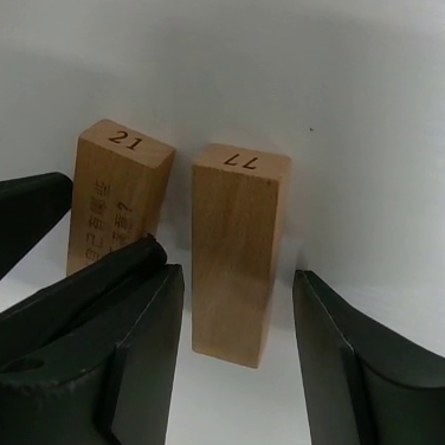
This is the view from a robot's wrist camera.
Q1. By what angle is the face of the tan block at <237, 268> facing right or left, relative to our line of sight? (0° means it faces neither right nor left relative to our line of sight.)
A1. 19 deg left.

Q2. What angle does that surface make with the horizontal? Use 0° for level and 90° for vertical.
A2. 2 deg.

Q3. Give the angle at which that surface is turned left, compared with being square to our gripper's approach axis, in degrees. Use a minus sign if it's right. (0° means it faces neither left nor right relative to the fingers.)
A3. 16

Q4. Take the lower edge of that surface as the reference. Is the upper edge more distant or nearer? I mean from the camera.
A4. Nearer.

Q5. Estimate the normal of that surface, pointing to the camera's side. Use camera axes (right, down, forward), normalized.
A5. x=-0.29, y=0.53, z=-0.80

